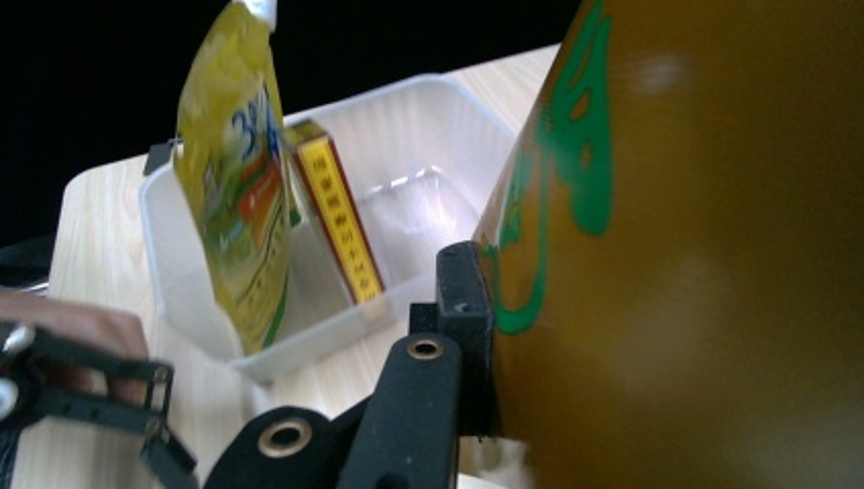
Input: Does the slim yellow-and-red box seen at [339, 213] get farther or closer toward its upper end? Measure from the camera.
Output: Closer
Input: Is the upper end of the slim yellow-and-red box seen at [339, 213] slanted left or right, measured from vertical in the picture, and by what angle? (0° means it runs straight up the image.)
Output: 21 degrees left
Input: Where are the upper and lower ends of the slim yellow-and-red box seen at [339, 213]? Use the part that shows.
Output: [303, 122] and [373, 299]
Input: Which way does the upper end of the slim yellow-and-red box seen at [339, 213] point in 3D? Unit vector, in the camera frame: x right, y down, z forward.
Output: [-0.23, -0.82, -0.53]
